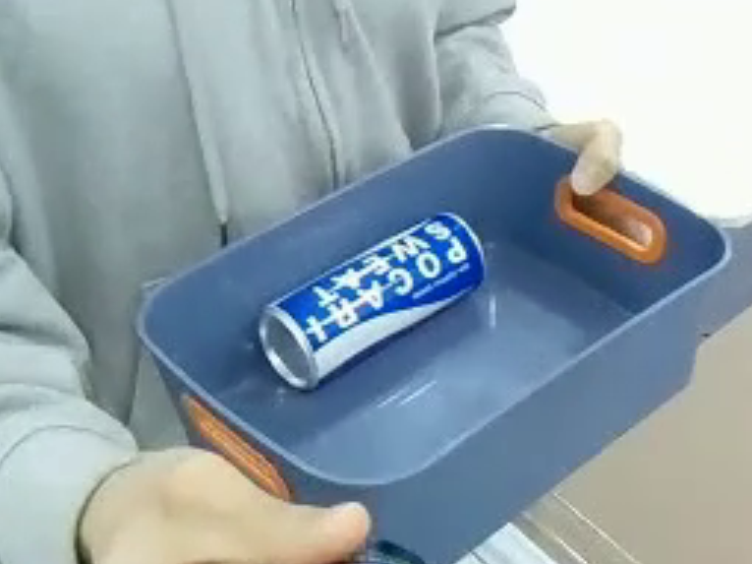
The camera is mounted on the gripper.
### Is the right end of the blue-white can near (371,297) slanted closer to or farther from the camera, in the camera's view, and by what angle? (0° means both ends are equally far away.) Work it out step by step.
Ends: right (480,241); left (265,356)
Axis, left to right (right, down, forward): (0.78, -0.41, 0.47)
Result: 28° farther from the camera

